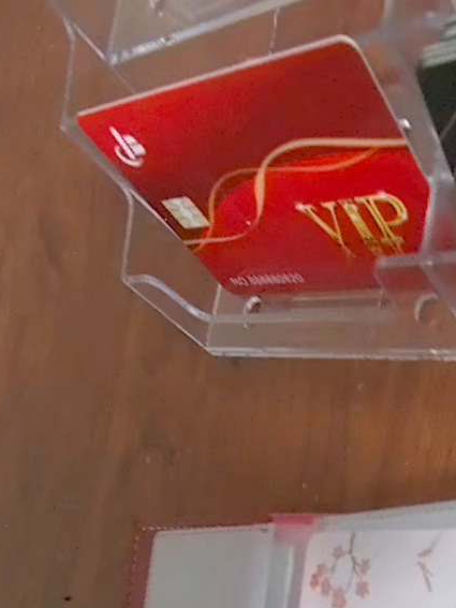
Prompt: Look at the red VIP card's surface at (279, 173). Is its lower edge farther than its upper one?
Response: yes

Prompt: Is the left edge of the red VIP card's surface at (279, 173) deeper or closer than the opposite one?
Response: deeper

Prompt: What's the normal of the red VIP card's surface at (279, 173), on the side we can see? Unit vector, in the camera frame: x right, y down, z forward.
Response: (-0.45, 0.78, -0.44)

